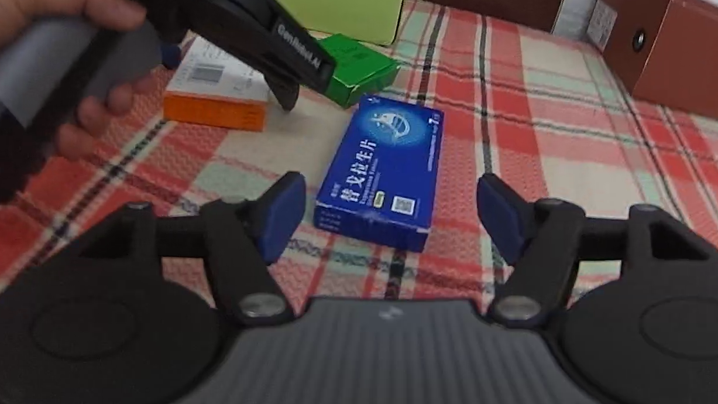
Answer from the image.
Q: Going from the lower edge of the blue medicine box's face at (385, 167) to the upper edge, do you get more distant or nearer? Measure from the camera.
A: More distant
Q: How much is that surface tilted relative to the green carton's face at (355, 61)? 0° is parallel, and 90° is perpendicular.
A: 1°
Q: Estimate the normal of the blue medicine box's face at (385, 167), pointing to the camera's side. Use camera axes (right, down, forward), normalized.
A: [0.14, -0.68, -0.72]
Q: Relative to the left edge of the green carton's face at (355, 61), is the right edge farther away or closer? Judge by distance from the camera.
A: Farther away
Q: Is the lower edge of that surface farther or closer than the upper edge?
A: Closer
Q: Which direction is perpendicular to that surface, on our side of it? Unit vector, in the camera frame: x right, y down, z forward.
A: [0.16, -0.68, -0.72]
